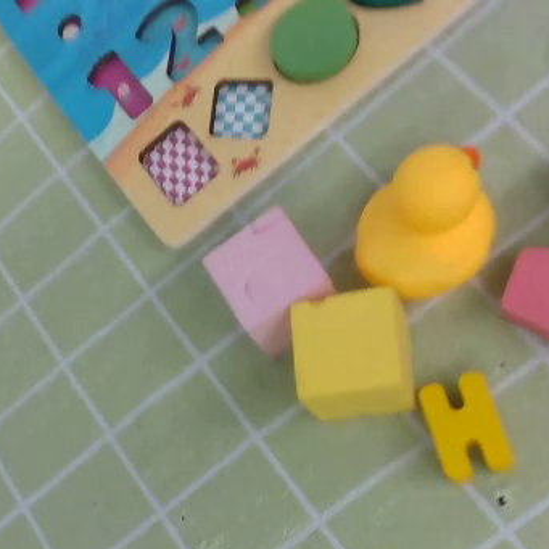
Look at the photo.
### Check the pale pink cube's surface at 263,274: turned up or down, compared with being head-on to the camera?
up

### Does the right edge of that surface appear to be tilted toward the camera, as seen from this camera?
yes

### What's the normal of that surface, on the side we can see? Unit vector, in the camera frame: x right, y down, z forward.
x=-0.27, y=-0.37, z=-0.89

